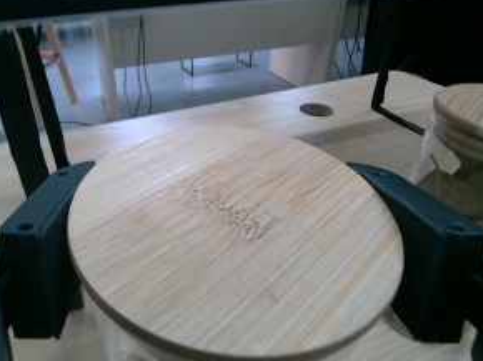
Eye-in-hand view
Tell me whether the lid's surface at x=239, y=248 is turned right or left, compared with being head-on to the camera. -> right
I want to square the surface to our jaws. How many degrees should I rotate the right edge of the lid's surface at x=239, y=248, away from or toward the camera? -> turn it toward the camera by 1°
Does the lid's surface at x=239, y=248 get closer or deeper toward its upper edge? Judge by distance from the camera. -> deeper
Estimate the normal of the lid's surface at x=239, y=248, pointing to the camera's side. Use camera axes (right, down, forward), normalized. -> [0.11, -0.80, -0.59]
